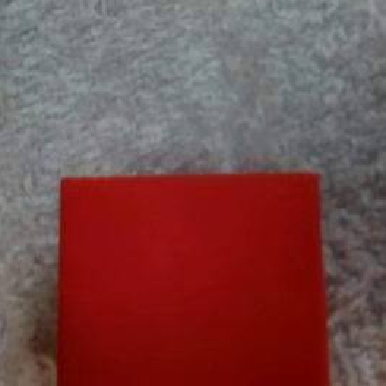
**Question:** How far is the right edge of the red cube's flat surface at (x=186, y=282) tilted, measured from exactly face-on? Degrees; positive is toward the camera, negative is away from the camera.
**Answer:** 4

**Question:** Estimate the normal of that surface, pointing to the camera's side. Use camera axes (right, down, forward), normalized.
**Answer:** x=-0.06, y=-0.15, z=-0.99

